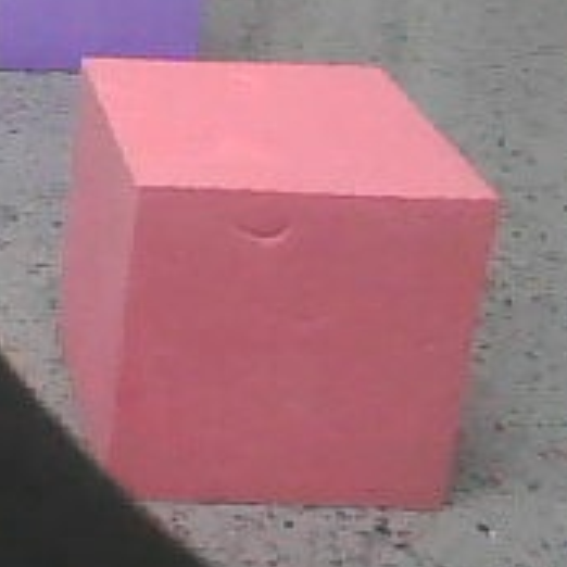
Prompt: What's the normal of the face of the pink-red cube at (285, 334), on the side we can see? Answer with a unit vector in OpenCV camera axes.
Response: x=0.20, y=0.50, z=-0.84

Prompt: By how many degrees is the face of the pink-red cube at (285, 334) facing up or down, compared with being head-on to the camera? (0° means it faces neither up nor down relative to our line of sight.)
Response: down by 33 degrees

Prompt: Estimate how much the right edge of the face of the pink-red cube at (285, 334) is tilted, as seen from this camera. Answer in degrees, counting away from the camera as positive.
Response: 13

